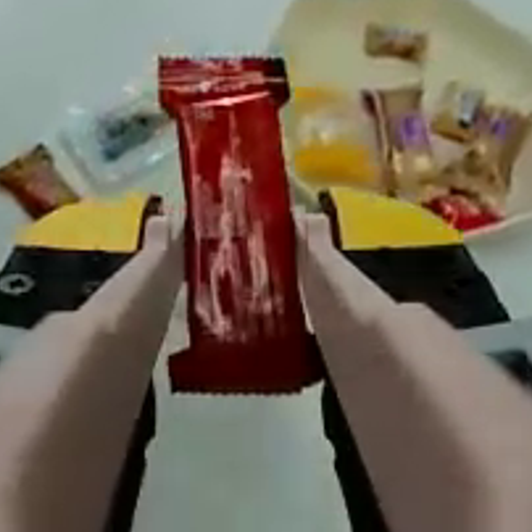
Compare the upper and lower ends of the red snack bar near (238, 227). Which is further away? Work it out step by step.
Ends: upper (218, 55); lower (261, 396)
Axis, lower to upper (right, down, forward): [-0.13, -0.90, 0.41]
Result: The upper end.

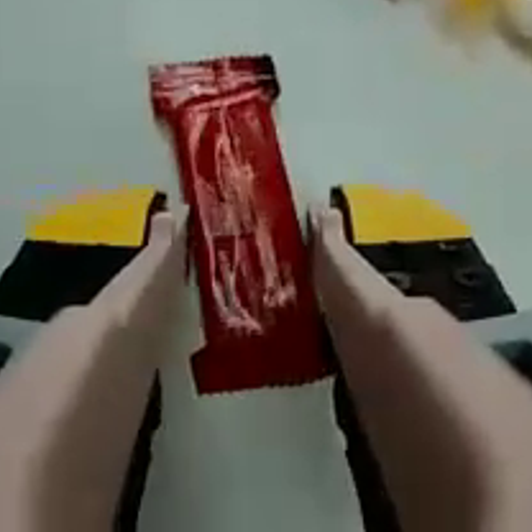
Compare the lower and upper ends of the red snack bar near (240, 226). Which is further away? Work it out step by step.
Ends: upper (203, 59); lower (281, 388)
Axis, lower to upper (right, down, forward): [-0.22, -0.92, 0.32]
Result: The upper end.

